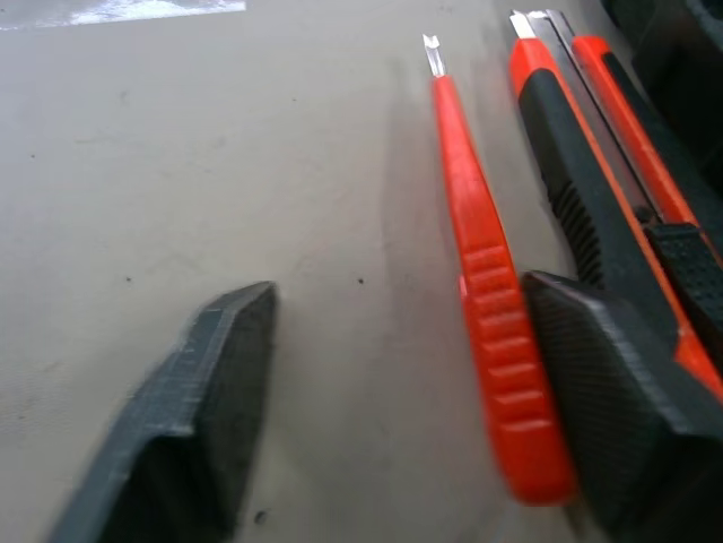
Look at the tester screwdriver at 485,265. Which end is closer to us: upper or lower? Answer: Lower.
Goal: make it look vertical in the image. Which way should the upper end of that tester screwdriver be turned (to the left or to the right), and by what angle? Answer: Turn it 13° right.
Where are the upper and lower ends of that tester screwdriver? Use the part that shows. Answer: 431,34 and 539,505
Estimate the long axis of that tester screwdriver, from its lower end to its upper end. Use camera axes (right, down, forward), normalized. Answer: [-0.06, -0.87, 0.50]
